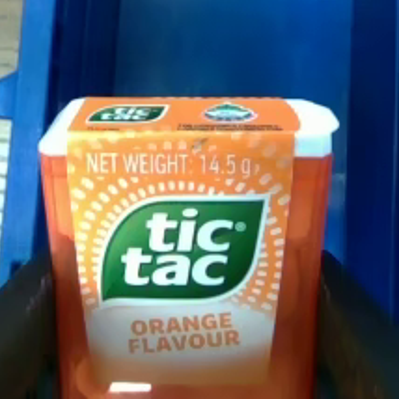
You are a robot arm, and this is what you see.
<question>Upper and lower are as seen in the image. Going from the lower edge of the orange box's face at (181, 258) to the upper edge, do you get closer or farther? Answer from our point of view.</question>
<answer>Closer</answer>
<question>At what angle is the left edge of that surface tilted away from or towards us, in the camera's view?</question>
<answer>Away by 2 degrees</answer>
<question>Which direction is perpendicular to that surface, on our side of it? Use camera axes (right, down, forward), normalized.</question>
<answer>(0.00, 0.44, -0.90)</answer>
